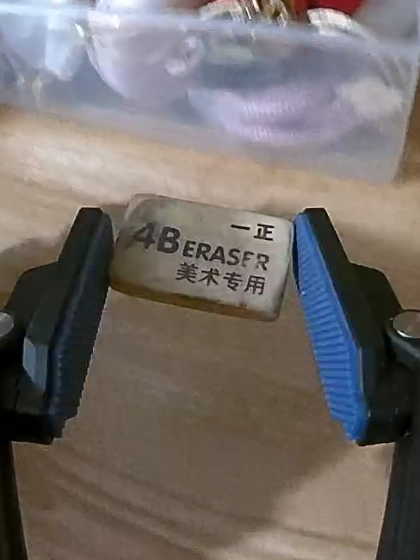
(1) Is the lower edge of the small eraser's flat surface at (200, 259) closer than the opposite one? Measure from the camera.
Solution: yes
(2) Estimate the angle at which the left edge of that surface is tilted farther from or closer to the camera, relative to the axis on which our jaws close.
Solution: 5 deg farther
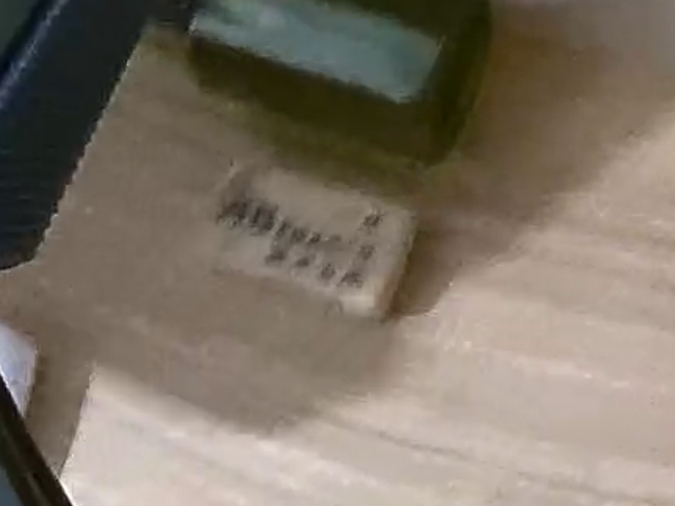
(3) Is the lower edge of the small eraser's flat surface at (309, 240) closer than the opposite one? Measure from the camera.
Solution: yes
